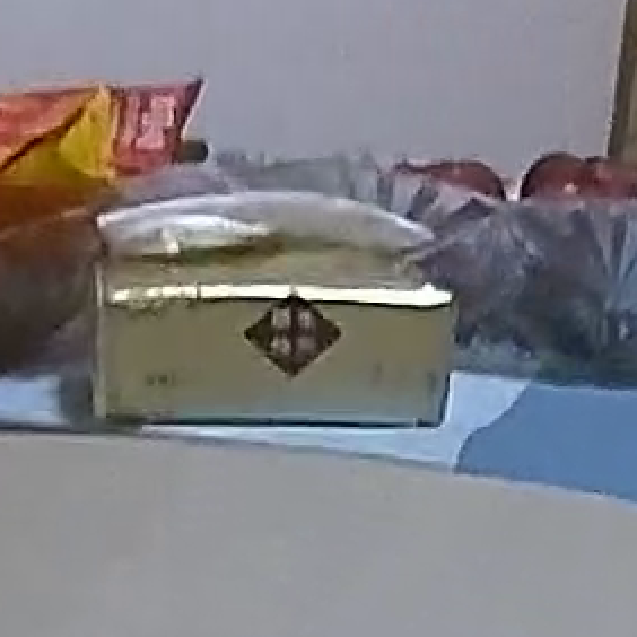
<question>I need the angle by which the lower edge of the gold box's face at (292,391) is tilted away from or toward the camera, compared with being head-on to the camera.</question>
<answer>5 degrees away.</answer>
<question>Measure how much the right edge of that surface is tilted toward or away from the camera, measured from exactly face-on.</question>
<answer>10 degrees away.</answer>
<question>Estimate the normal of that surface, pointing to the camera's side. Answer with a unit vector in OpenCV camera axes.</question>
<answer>(0.19, 0.04, -0.98)</answer>
